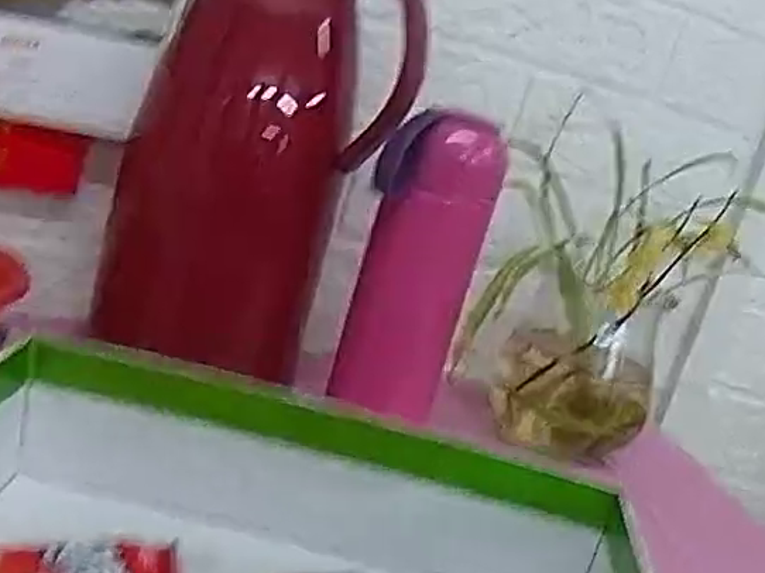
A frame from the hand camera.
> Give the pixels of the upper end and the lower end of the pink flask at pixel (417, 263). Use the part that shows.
(453, 109) and (386, 418)
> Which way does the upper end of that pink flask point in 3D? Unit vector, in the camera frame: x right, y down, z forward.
[0.18, -0.96, -0.21]
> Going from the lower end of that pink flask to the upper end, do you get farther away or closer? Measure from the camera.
closer
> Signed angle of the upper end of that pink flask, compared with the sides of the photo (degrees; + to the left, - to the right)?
-12
